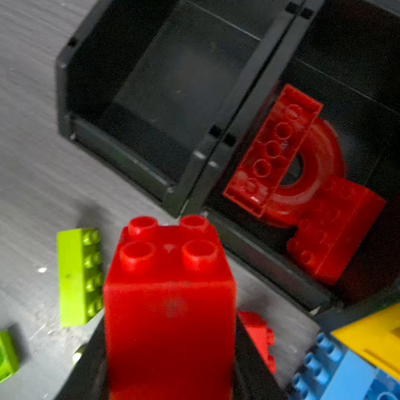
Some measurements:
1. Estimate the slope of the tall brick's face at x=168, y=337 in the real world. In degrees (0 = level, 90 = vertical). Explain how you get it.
Normal (right, down, forward): [0.15, 0.26, -0.95]
Up: [-0.02, -0.06, -1.00]
Result: 21°
